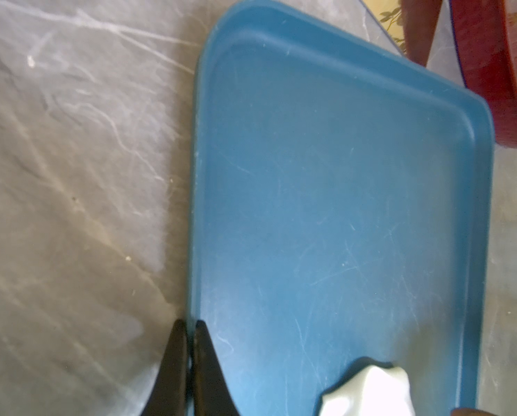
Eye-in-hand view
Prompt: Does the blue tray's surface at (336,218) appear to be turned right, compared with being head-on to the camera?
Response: yep

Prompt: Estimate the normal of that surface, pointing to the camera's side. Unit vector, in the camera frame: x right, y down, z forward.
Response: x=0.63, y=0.03, z=-0.77

